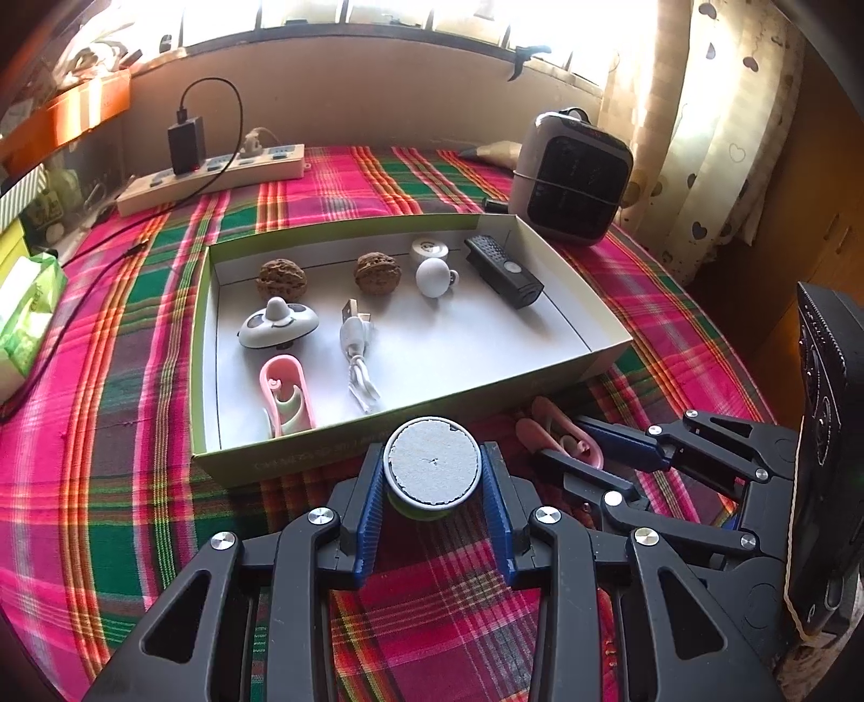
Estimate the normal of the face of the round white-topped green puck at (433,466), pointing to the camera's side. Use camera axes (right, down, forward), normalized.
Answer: x=0.17, y=-0.62, z=-0.77
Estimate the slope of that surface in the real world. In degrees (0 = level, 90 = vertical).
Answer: 2 degrees.
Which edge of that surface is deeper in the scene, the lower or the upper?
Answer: Upper.
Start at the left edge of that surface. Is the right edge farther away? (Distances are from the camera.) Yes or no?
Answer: Yes.
